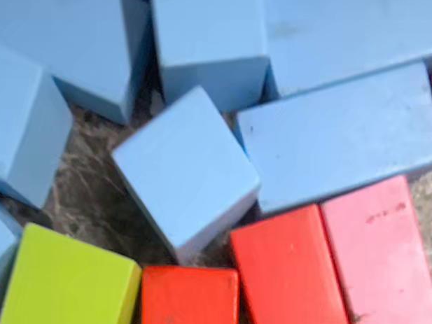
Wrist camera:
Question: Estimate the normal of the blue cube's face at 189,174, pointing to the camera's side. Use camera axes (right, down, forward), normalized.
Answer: x=0.02, y=-0.35, z=-0.94

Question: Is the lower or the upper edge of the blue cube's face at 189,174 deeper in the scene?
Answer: the upper edge

